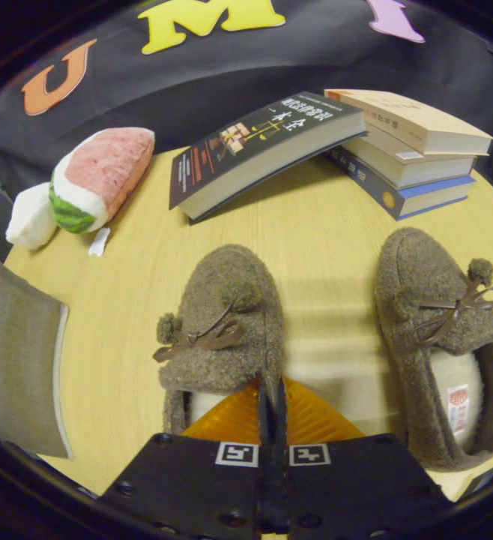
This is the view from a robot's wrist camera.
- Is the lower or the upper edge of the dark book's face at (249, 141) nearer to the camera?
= lower
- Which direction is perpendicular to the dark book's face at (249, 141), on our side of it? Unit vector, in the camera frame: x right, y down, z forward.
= (-0.51, -0.35, -0.78)
